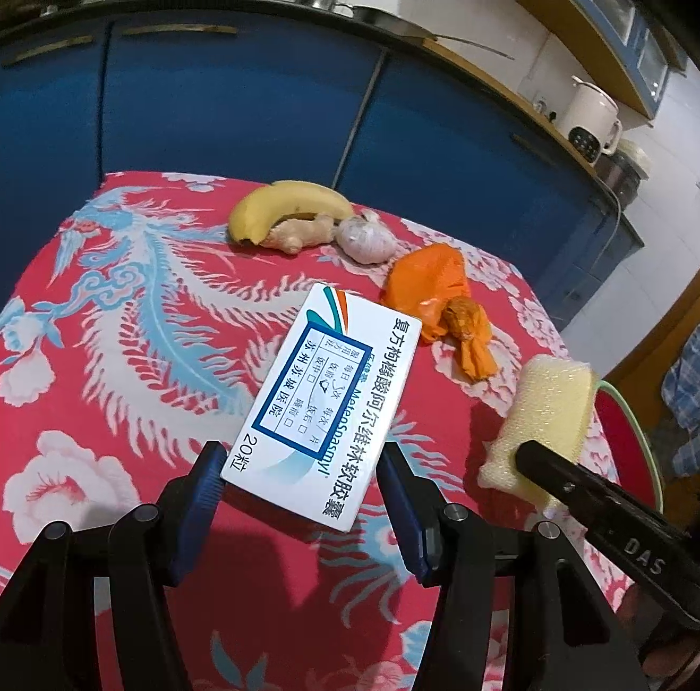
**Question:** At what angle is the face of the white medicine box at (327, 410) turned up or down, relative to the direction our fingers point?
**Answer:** up by 37°

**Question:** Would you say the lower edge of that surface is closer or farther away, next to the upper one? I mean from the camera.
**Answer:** closer

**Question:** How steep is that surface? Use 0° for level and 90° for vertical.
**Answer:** 21°

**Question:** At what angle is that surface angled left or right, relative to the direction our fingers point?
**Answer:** 0°

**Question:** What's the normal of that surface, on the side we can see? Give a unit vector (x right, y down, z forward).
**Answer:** (0.13, -0.43, -0.89)

